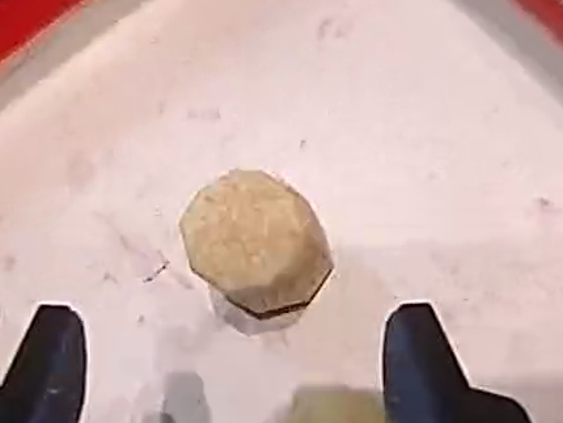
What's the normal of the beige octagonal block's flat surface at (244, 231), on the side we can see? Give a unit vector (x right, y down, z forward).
[-0.24, -0.26, -0.94]
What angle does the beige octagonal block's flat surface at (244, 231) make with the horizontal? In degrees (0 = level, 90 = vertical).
9 deg
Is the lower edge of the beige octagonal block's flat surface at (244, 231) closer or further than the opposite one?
closer
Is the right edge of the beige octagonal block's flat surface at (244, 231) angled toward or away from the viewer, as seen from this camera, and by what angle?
toward by 17 deg
